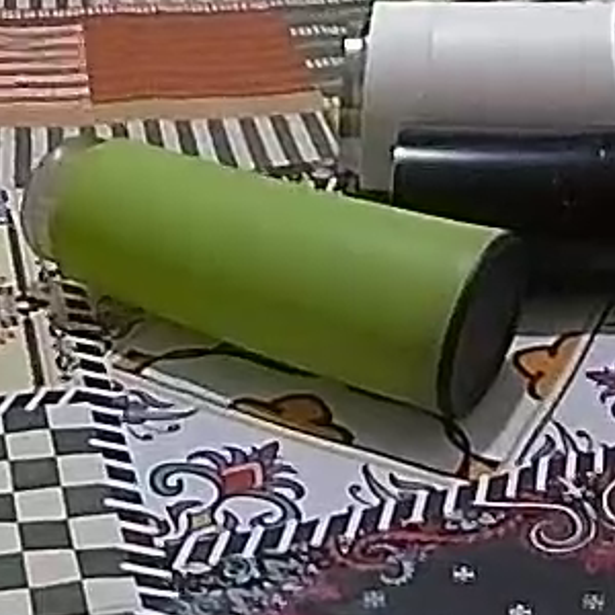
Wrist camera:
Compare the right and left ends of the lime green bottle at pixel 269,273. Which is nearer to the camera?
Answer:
right
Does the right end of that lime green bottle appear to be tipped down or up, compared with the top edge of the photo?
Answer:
down
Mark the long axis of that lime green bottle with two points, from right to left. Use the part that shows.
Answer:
509,345 and 33,186
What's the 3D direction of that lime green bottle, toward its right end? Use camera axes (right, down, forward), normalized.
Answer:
(0.85, 0.32, -0.43)
